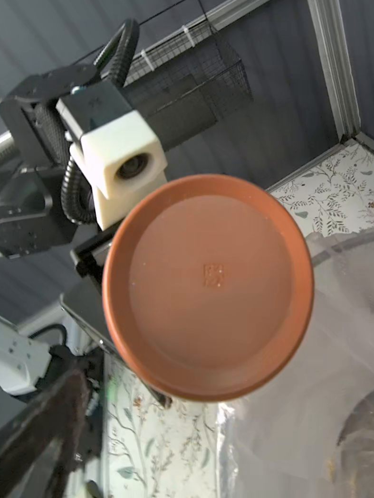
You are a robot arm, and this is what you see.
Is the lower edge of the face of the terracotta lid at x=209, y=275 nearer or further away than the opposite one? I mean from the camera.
nearer

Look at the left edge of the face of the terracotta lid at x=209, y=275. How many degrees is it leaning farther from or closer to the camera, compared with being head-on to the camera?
farther by 1°

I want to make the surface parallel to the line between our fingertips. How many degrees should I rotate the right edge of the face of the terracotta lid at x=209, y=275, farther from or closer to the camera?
turn it closer to the camera by 6°

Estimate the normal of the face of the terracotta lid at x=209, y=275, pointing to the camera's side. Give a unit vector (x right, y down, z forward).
[-0.08, -0.25, -0.96]

